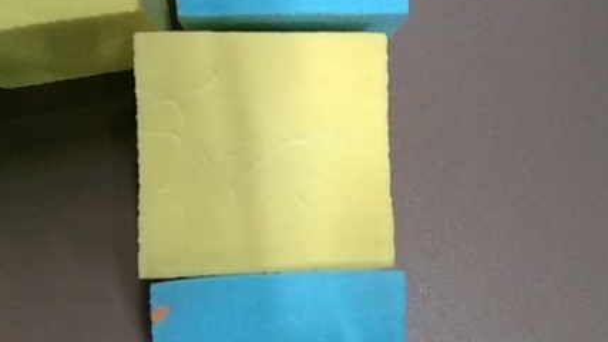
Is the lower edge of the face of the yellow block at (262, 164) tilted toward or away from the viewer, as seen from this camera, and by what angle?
3 deg toward
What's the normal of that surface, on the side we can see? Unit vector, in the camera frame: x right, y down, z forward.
[0.08, -0.04, -1.00]
